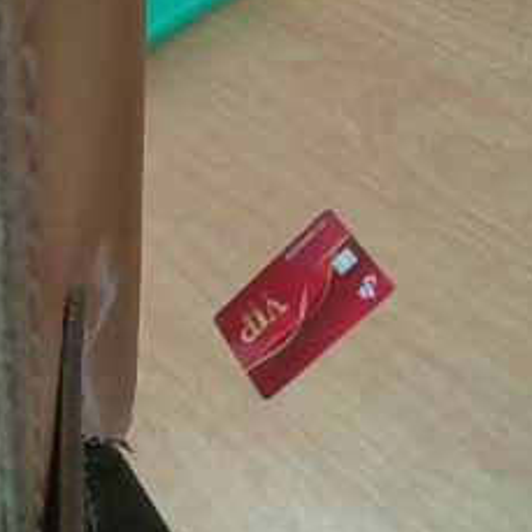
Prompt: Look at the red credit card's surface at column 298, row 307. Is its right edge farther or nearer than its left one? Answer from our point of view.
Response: Nearer.

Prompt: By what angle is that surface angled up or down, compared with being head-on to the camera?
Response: Up by 9°.

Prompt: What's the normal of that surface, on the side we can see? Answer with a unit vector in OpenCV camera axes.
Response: x=-0.52, y=-0.17, z=-0.84

